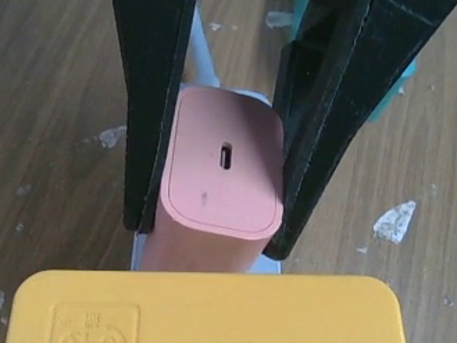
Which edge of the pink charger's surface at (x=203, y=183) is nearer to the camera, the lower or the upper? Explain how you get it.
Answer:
Normal (right, down, forward): [0.27, -0.59, -0.76]
Result: The lower edge
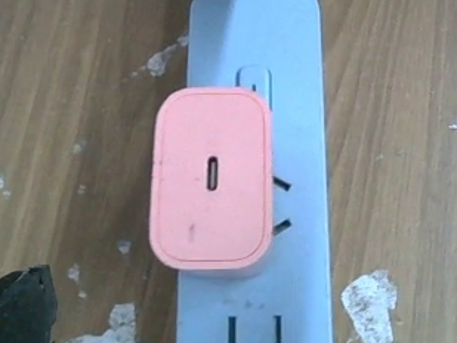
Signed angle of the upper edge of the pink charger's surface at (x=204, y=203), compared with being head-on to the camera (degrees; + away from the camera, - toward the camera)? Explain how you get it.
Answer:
Normal (right, down, forward): [-0.08, -0.23, -0.97]
Result: 10
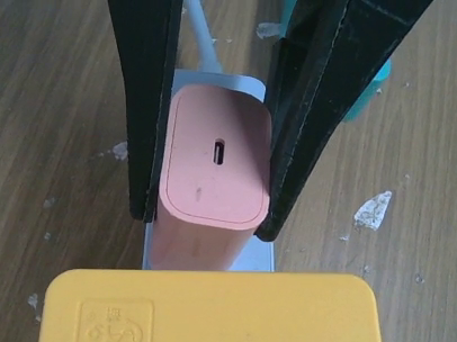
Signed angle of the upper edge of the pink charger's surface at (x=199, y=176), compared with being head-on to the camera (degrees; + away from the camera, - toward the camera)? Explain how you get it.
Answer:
Normal (right, down, forward): [0.23, -0.54, -0.81]
Result: 33
